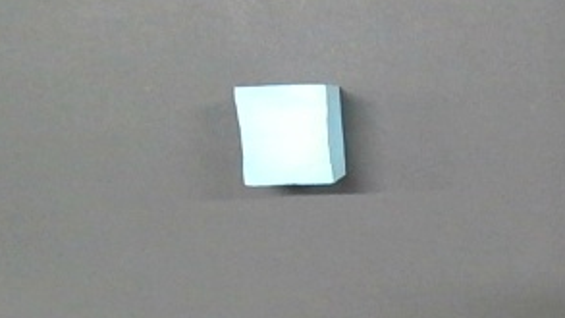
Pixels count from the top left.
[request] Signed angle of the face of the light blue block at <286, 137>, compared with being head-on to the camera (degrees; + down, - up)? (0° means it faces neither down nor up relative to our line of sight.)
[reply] 5
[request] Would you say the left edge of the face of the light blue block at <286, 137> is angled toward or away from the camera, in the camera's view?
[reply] Away.
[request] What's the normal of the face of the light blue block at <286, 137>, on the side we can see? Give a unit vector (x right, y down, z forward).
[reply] [-0.20, 0.11, -0.97]
